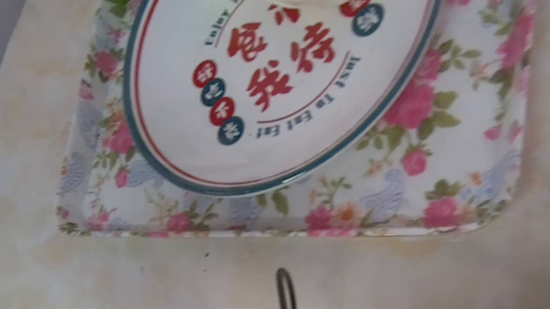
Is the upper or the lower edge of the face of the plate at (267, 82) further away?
Upper
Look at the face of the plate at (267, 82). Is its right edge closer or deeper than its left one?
Closer
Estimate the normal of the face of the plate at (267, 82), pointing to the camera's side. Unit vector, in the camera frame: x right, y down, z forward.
[-0.42, -0.53, -0.74]
